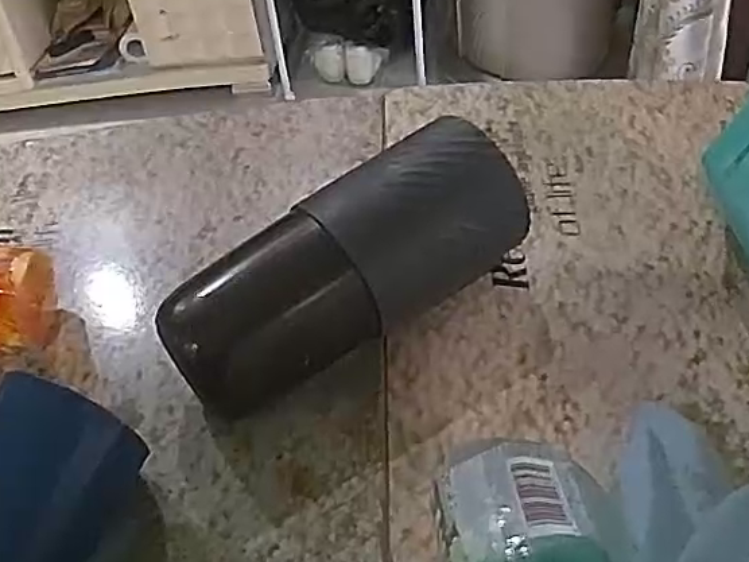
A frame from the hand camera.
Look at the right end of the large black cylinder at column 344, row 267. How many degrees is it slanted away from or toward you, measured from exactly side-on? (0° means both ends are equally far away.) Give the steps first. Ends: right column 512, row 167; left column 180, row 371
Axis, left to right (right, down, forward): x=0.82, y=-0.51, z=0.27
Result: away from me by 15°
